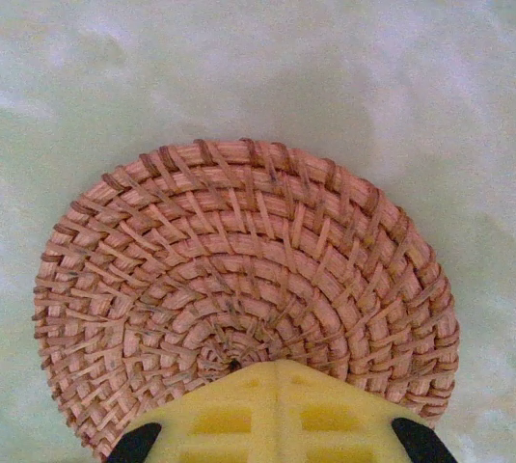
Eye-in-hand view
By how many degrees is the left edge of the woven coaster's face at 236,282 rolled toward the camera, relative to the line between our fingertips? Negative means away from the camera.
-5
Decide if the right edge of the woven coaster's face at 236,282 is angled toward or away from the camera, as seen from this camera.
toward
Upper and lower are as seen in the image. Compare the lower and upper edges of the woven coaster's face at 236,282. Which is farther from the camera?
lower
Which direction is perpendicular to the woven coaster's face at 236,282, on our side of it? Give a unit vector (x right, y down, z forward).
x=-0.12, y=0.25, z=-0.96
